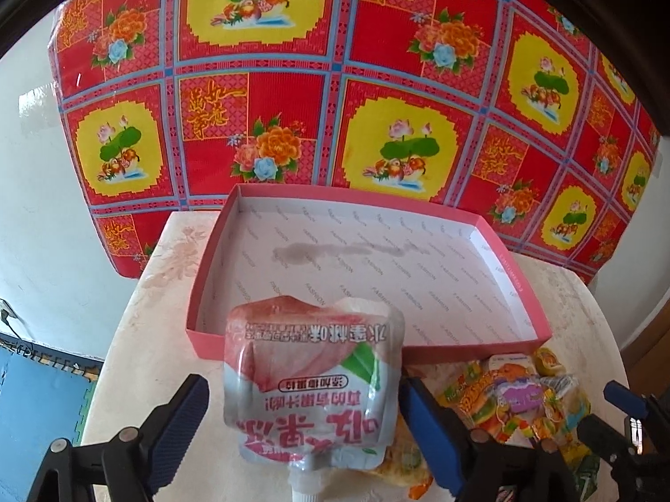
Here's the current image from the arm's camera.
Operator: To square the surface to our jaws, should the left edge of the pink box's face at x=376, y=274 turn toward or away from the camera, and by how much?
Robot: Turn it 4° away from the camera.
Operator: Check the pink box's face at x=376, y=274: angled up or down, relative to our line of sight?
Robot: Up.
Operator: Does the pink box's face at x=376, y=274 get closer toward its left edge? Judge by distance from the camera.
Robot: Yep.
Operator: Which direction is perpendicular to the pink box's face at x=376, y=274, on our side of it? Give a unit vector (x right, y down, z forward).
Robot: x=0.17, y=-0.75, z=-0.63
